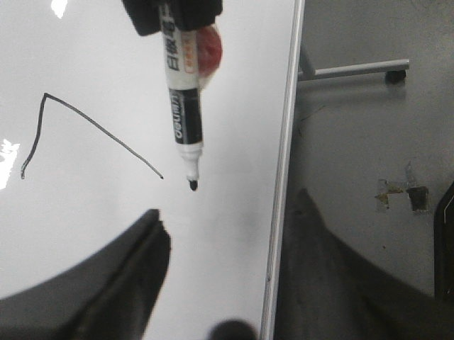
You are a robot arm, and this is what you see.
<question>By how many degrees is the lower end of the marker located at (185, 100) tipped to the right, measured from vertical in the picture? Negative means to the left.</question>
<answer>7</answer>
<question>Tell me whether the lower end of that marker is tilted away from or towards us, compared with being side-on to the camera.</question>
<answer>Away from us.</answer>
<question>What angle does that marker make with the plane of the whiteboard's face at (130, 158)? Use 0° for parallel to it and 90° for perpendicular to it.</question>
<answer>30 degrees.</answer>
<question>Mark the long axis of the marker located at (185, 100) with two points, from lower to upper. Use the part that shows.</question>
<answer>(195, 190) and (173, 2)</answer>
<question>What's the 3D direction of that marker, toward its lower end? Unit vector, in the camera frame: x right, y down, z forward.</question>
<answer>(0.06, 0.88, 0.47)</answer>
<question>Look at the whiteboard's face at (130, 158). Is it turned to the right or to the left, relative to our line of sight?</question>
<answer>To the right.</answer>
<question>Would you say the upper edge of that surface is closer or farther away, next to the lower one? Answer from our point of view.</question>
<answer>Farther away.</answer>
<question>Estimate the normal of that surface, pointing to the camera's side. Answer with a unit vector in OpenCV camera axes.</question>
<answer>(0.48, -0.14, -0.87)</answer>
